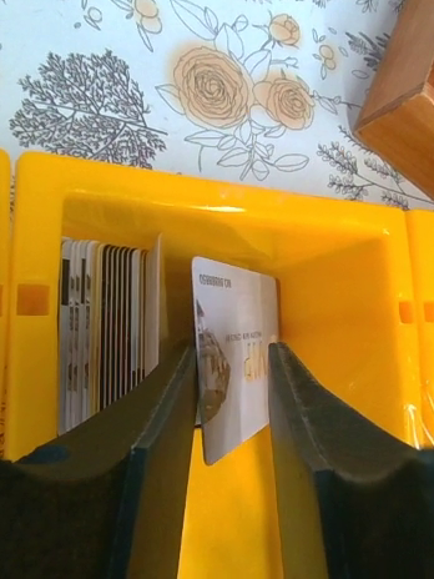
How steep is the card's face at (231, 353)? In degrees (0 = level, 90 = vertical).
40 deg
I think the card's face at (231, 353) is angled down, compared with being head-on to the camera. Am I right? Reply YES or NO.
NO
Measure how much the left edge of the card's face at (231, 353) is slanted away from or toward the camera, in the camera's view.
toward by 67 deg
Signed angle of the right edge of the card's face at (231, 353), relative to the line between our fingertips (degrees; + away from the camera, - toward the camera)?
67
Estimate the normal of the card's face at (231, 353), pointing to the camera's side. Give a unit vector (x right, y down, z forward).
[0.91, -0.14, -0.40]
